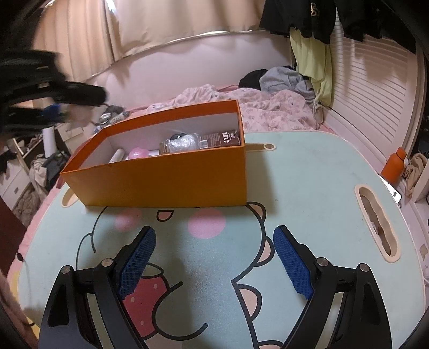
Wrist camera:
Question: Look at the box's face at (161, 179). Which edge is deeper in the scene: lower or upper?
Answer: The lower edge.

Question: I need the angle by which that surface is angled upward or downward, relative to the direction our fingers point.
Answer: Downward by 31 degrees.

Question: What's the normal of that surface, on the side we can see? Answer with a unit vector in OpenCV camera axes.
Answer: (-0.06, 0.68, -0.73)

